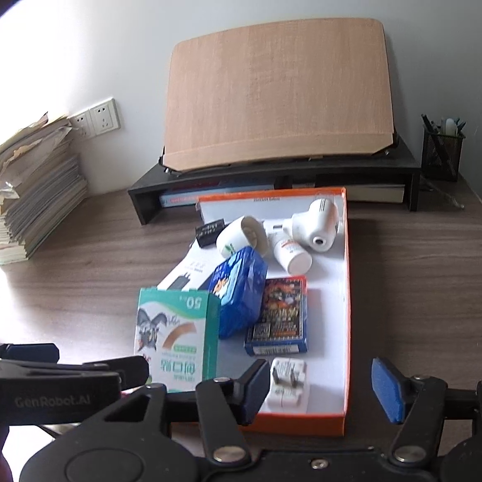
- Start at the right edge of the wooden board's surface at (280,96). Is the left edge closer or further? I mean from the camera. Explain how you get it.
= Normal (right, down, forward): [-0.29, 0.09, -0.95]
Result: Further
